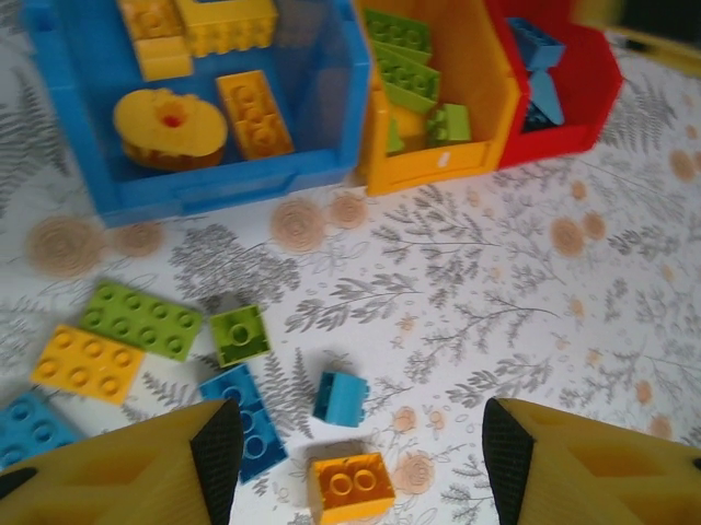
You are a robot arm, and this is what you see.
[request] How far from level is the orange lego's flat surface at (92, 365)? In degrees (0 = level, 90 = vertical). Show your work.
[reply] Normal (right, down, forward): [0.34, -0.20, -0.92]
Up: [0.34, -0.20, -0.92]
Result: 0 degrees.
